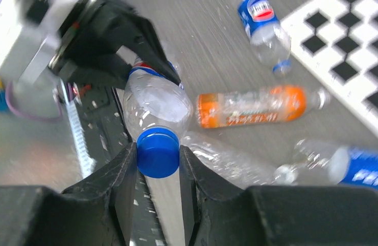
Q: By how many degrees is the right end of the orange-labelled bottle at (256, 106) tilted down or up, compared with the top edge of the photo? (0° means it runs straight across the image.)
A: 7° up
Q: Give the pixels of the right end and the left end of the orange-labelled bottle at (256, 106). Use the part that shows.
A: (330, 97) and (196, 114)
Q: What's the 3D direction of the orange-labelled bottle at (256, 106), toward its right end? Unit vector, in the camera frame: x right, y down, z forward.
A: [0.98, -0.11, -0.14]
